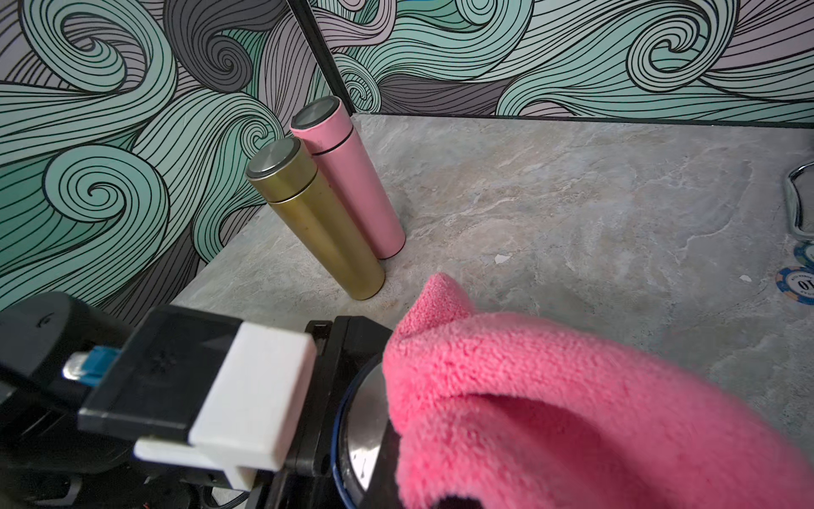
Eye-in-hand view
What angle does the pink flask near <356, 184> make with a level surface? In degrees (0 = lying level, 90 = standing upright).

87°

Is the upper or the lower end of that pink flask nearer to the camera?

Upper

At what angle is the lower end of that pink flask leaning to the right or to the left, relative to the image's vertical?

31° right

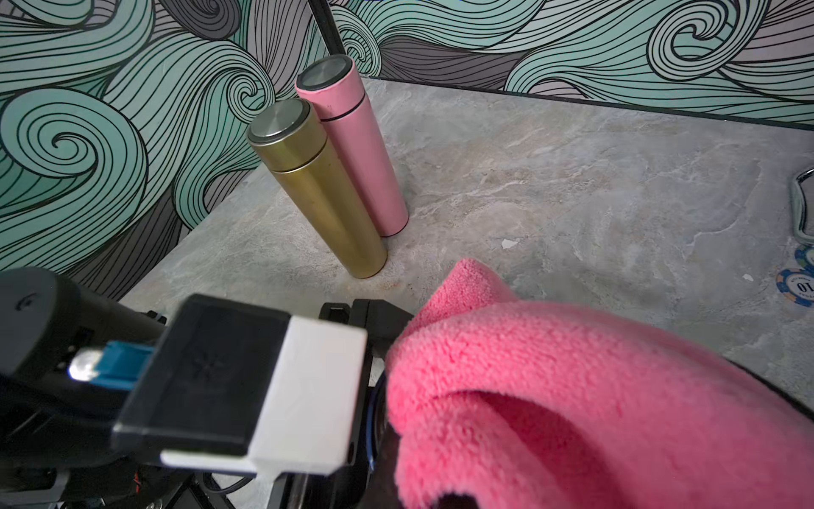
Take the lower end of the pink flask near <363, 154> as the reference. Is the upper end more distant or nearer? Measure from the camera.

Nearer

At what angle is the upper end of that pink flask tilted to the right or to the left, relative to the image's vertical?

24° left

